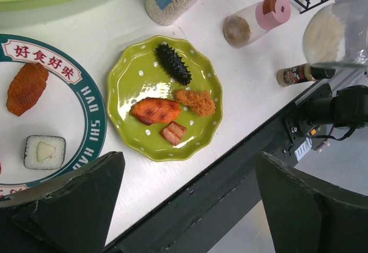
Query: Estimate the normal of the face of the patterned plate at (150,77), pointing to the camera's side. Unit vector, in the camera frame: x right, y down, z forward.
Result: x=0.45, y=0.00, z=-0.89
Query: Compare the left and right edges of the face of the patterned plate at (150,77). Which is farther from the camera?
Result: Right.
